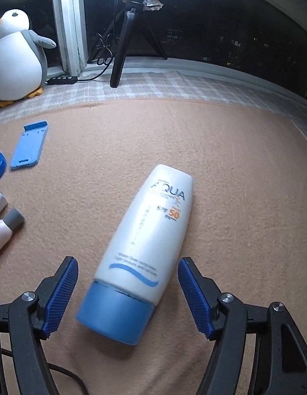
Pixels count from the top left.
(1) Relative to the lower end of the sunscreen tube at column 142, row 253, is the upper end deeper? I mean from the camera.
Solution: Yes.
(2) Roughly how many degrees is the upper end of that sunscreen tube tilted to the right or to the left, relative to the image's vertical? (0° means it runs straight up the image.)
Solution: 23° right.
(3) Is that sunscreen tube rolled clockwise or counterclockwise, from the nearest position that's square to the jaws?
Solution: CW.
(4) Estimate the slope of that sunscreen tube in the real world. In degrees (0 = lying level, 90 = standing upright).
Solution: 3°.
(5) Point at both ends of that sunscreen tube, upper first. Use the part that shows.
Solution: column 175, row 169 and column 104, row 335
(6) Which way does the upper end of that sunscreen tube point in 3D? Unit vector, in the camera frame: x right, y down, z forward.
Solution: [0.32, -0.73, 0.60]
